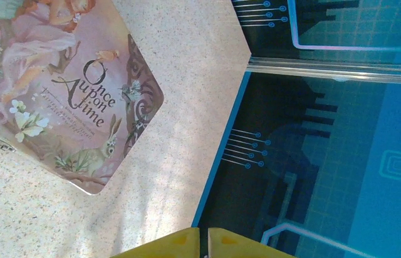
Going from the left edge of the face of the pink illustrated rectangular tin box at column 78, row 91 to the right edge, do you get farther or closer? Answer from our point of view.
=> farther
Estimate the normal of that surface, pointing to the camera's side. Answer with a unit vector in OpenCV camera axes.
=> (0.84, 0.19, -0.50)
